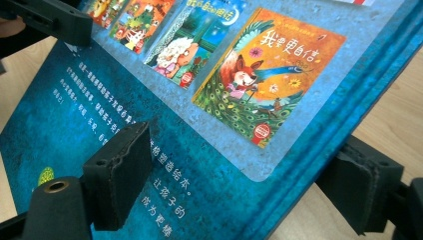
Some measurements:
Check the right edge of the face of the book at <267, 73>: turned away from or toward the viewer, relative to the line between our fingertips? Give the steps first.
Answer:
Normal (right, down, forward): [-0.46, -0.21, -0.86]
Line between the fingertips: [1.00, 0.01, 0.01]
Result: Toward.
